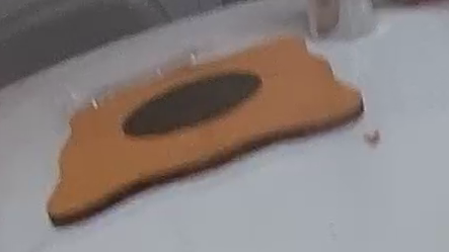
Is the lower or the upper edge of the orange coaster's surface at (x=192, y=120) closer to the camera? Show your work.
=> Normal (right, down, forward): [-0.26, -0.88, -0.38]
Result: Lower.
